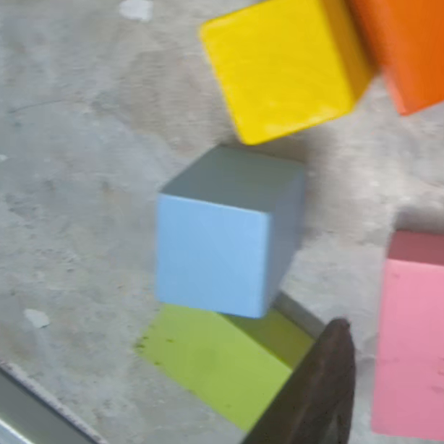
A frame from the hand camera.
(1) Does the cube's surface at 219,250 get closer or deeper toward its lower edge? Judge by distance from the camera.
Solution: deeper
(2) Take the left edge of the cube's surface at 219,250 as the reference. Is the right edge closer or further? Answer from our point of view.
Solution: closer
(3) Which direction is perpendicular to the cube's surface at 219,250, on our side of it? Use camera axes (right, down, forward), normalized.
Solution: [-0.46, 0.47, -0.76]
